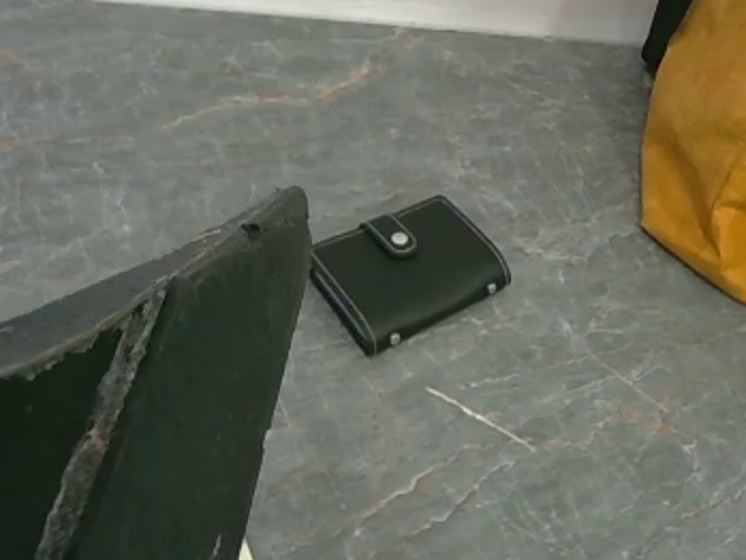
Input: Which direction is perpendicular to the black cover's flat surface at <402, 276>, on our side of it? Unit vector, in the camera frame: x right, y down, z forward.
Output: x=0.11, y=-0.63, z=-0.77
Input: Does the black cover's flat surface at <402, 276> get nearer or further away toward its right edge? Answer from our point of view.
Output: further away
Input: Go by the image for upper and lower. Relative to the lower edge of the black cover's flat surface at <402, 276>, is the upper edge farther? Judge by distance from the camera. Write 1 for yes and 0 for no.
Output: 1
